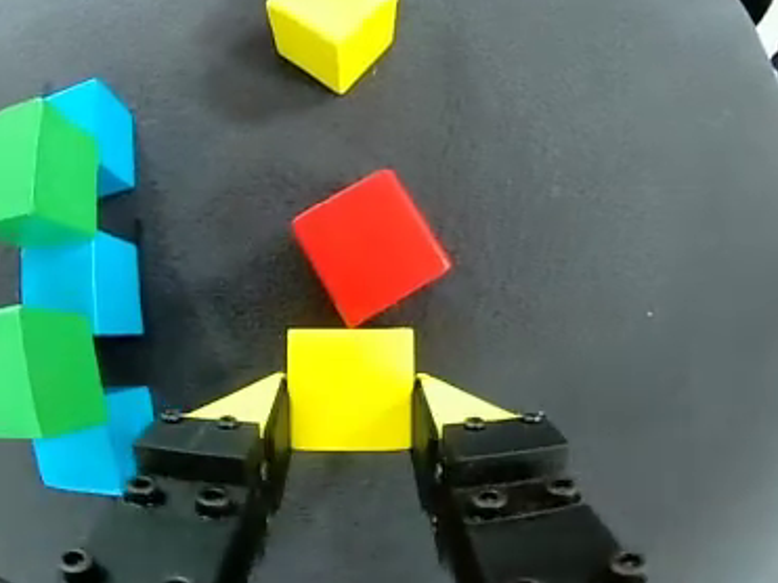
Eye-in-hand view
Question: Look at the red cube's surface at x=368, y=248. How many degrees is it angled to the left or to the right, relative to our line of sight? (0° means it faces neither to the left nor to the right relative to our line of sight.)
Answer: 2 deg to the right

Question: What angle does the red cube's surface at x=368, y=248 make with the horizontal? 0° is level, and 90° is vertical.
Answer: 1 deg

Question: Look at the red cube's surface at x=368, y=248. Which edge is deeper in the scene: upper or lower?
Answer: the upper edge

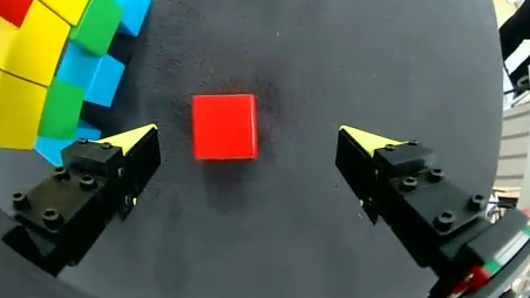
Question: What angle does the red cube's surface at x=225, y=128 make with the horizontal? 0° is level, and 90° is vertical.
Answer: 0 deg

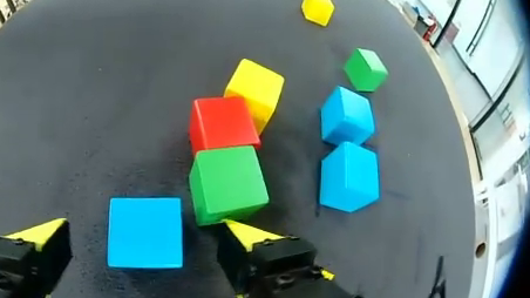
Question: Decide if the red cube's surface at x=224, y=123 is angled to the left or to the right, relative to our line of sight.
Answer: to the right

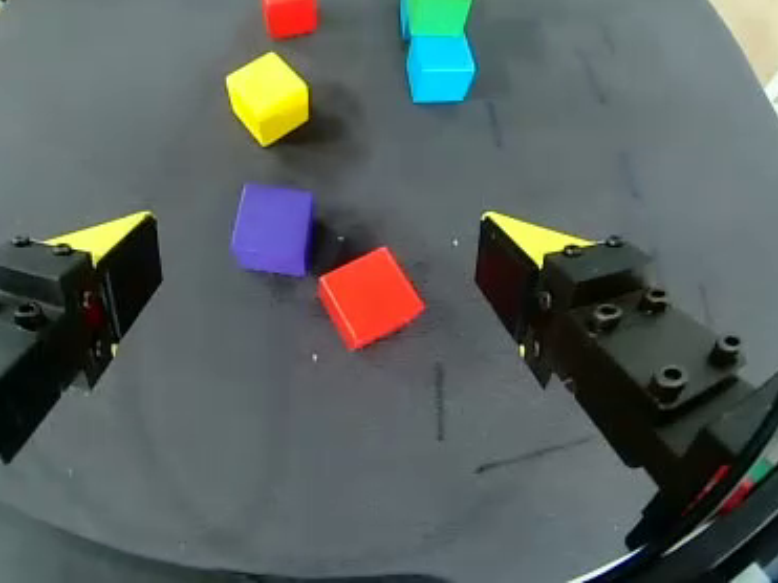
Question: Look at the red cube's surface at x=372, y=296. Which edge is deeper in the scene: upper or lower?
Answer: the upper edge

